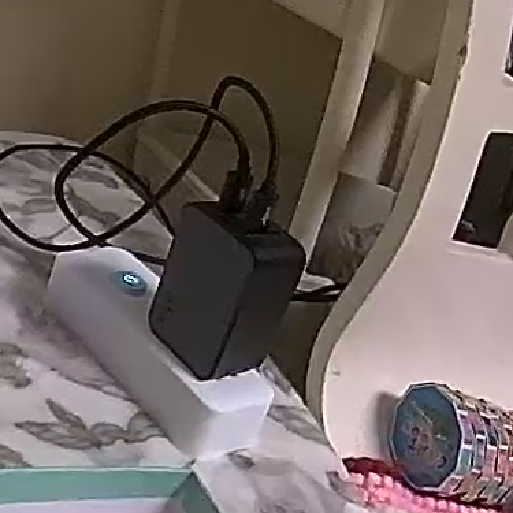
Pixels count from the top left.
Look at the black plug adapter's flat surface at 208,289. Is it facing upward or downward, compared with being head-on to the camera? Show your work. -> Normal (right, down, forward): x=-0.58, y=0.11, z=-0.81
Result: down
